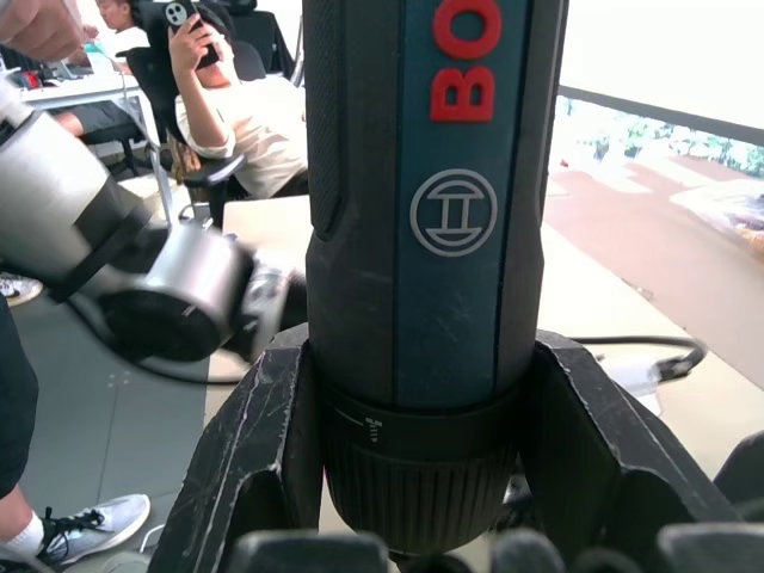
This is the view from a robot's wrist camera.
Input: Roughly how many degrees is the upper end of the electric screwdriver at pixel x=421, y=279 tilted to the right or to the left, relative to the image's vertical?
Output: 2 degrees to the right
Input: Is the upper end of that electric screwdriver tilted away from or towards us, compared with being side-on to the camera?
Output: Towards us
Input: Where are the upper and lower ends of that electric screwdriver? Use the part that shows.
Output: x=433, y=0 and x=409, y=554
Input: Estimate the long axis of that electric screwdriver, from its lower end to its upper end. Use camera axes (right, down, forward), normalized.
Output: [0.01, -0.94, -0.33]
